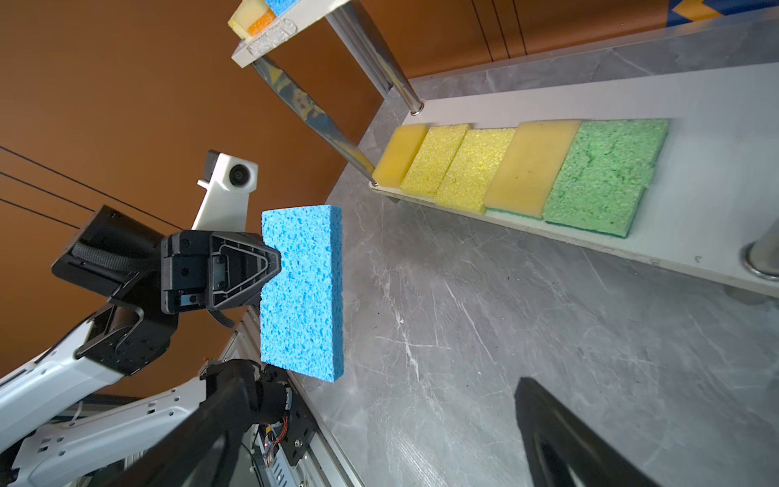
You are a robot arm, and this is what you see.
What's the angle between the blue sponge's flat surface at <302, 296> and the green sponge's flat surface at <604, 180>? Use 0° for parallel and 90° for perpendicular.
30°.
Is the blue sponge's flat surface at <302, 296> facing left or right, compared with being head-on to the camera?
Left.
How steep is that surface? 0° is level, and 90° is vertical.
30°.
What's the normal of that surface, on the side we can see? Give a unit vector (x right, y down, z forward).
(-0.44, 0.02, -0.90)
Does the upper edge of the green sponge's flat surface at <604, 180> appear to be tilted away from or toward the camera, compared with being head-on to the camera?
Away.
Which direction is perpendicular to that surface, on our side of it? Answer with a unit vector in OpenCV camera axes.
(-0.60, -0.42, -0.68)
